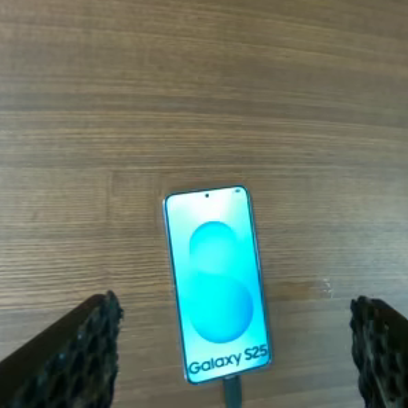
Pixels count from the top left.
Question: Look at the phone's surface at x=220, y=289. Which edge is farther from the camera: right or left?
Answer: right

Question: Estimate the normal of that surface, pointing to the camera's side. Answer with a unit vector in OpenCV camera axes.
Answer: x=0.22, y=-0.04, z=-0.97

